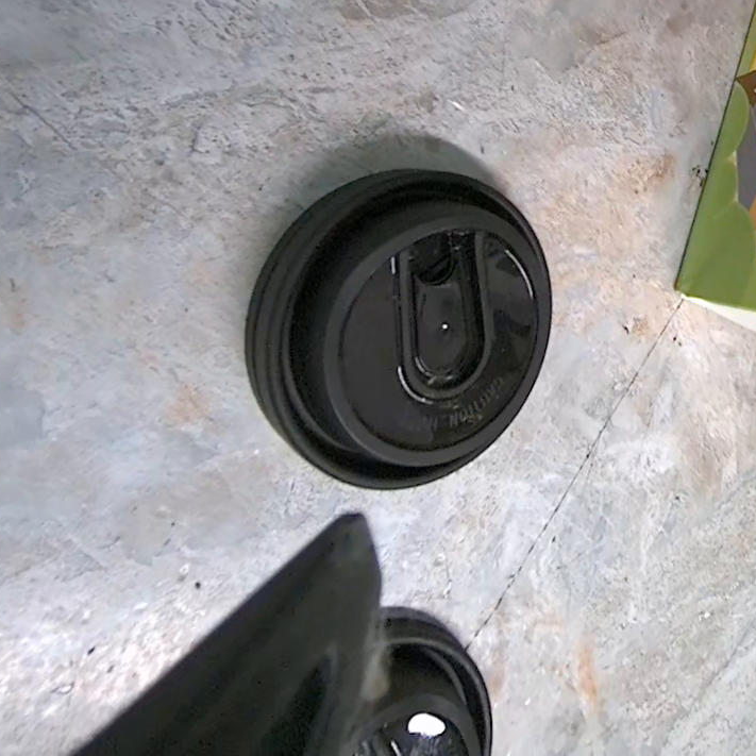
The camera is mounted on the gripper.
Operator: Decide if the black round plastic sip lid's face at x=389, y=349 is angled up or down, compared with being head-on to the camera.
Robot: Down.
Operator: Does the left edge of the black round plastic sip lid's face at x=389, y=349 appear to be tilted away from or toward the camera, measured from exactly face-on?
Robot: Toward.
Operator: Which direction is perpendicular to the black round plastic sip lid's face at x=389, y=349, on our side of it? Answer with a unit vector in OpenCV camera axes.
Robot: (0.39, 0.22, -0.89)
